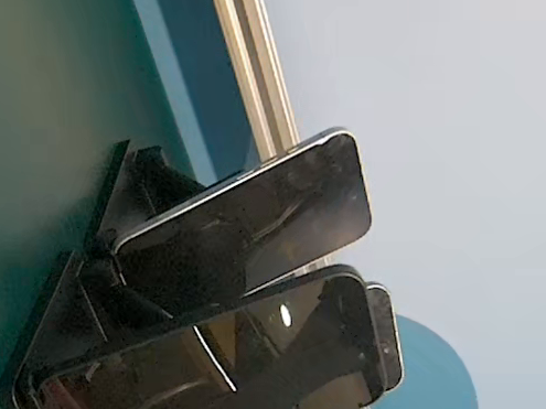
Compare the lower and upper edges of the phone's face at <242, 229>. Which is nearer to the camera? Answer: The upper edge
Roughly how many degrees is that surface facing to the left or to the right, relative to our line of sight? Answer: To the right by 22°
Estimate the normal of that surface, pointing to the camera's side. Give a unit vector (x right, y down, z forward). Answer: [0.36, 0.45, -0.82]
